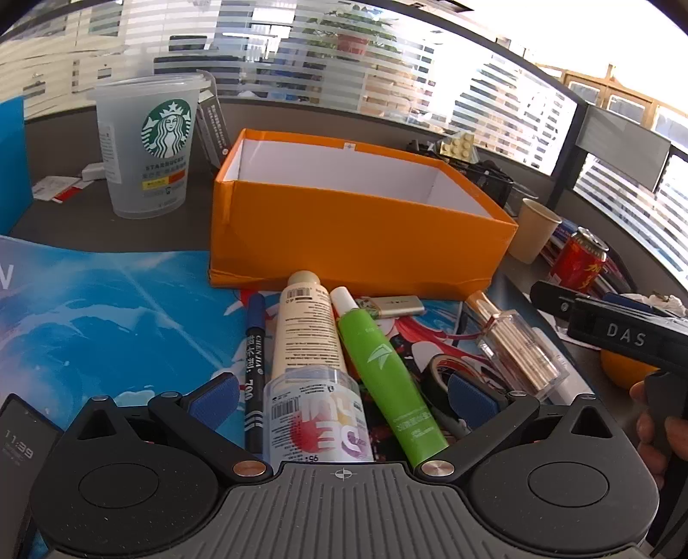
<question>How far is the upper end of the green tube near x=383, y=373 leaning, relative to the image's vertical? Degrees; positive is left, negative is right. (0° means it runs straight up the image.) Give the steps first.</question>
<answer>Ends: upper x=334, y=289; lower x=432, y=457
Result: 30</answer>
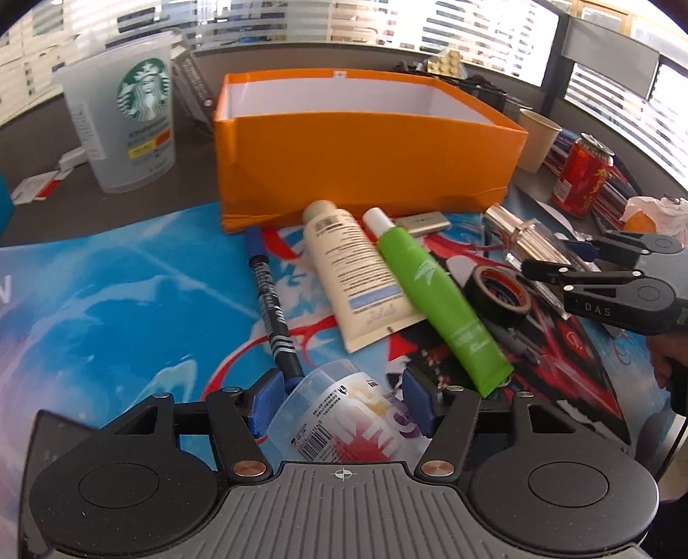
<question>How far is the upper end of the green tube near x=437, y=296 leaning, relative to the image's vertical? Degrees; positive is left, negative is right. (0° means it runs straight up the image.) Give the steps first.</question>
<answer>Ends: upper x=366, y=211; lower x=502, y=385
Result: 38</answer>
